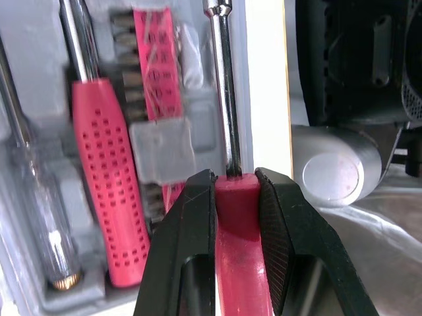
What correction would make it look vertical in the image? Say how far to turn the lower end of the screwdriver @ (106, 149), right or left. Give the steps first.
Ends: lower (136, 283); upper (73, 0)
Result: turn it left by 13 degrees

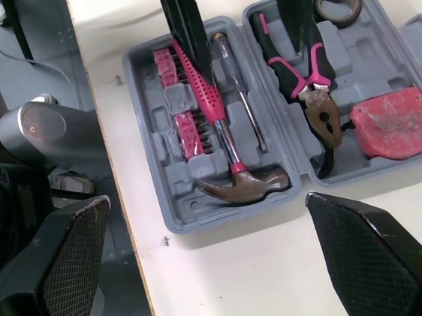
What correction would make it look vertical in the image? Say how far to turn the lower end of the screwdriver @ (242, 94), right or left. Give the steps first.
Ends: lower (265, 152); upper (217, 32)
Result: turn it left by 22 degrees

